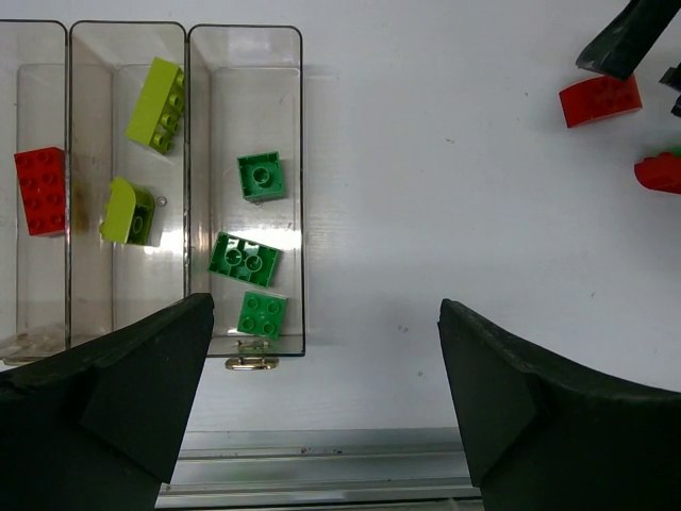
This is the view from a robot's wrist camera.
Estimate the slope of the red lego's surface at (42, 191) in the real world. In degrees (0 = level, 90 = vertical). 2 degrees
